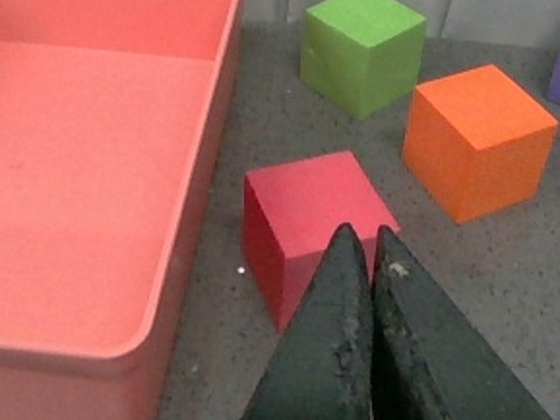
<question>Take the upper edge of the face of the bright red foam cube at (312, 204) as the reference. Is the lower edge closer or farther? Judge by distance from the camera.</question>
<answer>Closer.</answer>
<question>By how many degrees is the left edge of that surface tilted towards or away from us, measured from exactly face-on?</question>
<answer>Towards by 7 degrees.</answer>
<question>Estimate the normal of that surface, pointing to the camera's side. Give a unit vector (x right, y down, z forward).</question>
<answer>(0.06, -0.71, -0.70)</answer>
